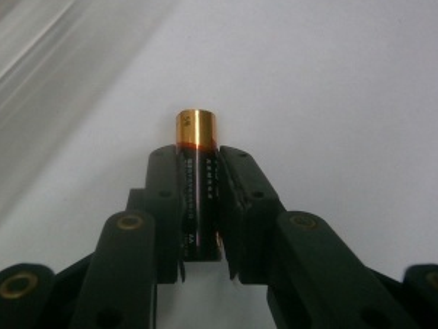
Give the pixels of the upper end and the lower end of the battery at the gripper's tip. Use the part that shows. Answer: 196,109 and 200,261
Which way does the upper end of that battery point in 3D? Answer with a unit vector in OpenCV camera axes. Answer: (-0.04, -0.99, 0.17)
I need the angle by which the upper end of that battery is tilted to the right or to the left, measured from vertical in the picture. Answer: 2 degrees left
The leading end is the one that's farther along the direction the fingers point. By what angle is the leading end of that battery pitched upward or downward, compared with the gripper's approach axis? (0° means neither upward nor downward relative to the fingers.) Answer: 61 degrees up
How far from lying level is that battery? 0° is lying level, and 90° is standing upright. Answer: 3 degrees
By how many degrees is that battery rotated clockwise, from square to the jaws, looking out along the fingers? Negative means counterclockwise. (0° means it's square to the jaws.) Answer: -1
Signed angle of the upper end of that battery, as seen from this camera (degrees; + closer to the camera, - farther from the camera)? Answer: -7
